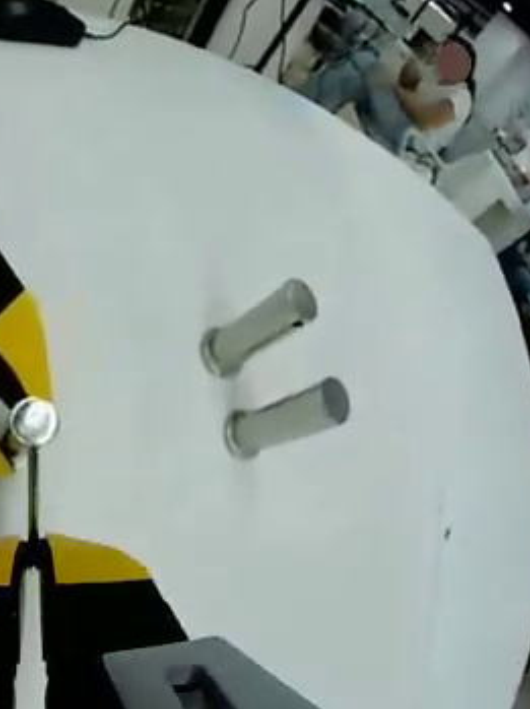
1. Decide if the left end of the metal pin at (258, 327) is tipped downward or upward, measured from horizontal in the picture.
down
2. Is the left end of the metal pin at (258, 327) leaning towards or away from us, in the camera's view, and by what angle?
away by 42 deg
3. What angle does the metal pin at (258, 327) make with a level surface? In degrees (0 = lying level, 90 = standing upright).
88 deg
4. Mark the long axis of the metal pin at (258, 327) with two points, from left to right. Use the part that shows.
(204, 362) and (310, 291)
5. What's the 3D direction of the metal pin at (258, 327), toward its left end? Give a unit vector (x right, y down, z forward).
(-0.66, 0.36, 0.66)
